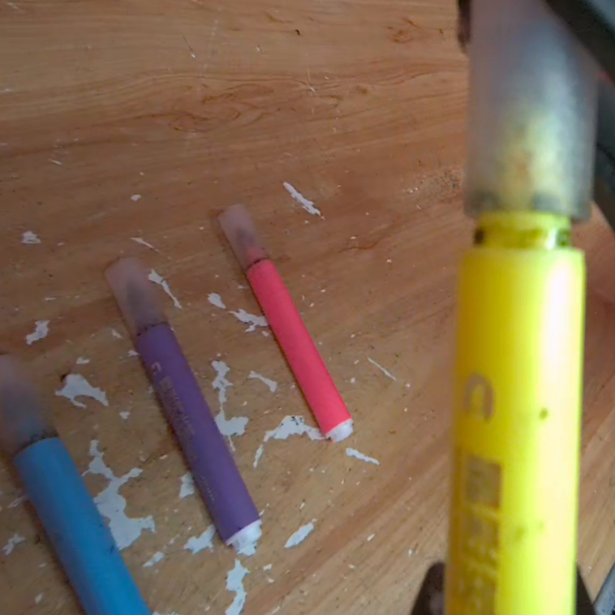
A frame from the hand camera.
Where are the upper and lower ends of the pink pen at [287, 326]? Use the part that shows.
[227, 207] and [344, 439]
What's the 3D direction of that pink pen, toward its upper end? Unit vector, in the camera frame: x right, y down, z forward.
(-0.44, -0.83, 0.33)
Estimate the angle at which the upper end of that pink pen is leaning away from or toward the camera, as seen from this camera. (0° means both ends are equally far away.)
Away from the camera by 20 degrees
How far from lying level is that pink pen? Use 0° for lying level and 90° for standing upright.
1 degree
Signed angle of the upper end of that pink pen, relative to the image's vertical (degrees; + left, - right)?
27
